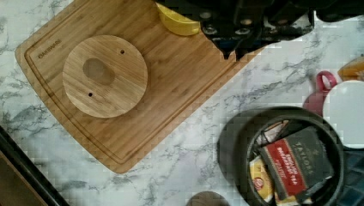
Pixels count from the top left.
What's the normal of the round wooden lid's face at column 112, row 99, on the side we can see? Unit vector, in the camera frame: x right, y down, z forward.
(0.04, -0.07, -1.00)
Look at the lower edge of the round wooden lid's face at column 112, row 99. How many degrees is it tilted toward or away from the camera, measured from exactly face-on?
Toward the camera by 5°.
